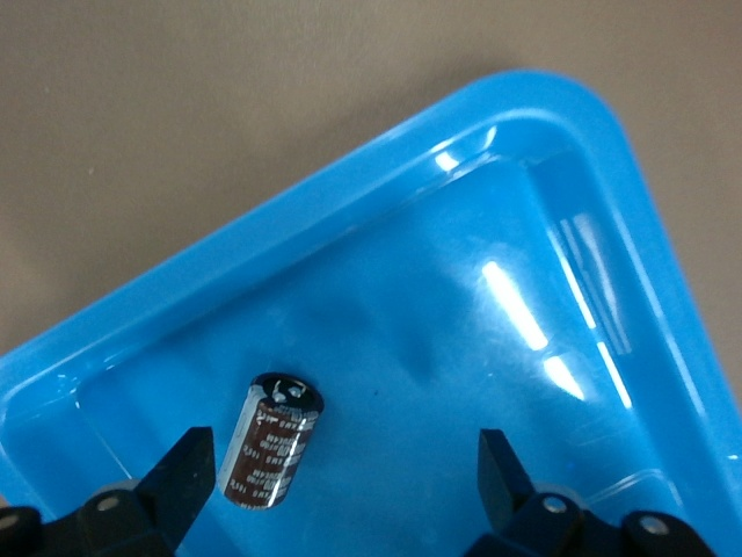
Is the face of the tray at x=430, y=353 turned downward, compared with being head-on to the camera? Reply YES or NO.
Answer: YES
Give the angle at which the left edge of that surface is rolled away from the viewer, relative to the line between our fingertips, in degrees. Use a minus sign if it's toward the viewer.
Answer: 2
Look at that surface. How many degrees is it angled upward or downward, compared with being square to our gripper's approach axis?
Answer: 8 degrees downward
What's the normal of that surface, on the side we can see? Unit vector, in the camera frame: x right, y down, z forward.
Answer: [-0.04, 0.22, -0.97]
